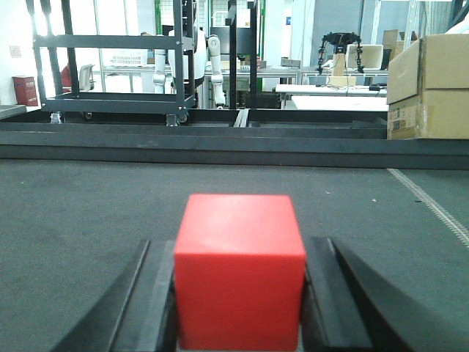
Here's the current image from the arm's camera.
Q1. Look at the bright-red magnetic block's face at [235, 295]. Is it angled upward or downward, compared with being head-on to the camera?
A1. downward

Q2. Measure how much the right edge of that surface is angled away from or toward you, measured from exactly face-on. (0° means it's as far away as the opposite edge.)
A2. toward me by 1 degree

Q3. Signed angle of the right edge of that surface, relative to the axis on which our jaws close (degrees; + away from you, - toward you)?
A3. -1

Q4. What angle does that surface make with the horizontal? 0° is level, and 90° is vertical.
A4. 89 degrees

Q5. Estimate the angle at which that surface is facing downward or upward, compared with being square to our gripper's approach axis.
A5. 0 degrees

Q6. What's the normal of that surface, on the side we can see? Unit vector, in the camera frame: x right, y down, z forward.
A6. x=-0.01, y=0.39, z=-0.92

